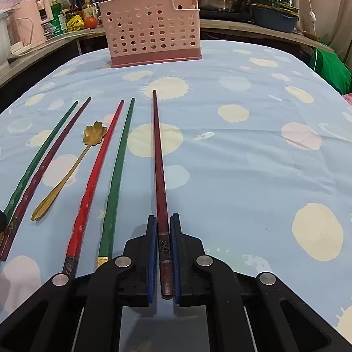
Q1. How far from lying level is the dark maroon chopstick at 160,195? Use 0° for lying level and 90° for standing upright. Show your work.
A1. Ends: upper 154,90; lower 168,299
Axis, lower to upper (right, down, forward): [-0.10, -0.72, 0.69]
Up: [-0.05, -0.65, -0.76]
Result: 3°

